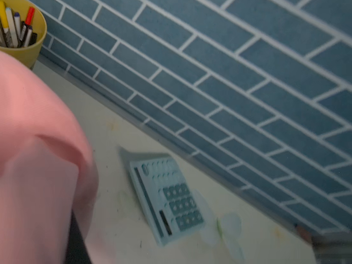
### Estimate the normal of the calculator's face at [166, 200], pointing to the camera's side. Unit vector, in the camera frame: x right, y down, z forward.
(0.75, -0.43, -0.51)

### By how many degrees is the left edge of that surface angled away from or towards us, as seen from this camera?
Towards by 50°.

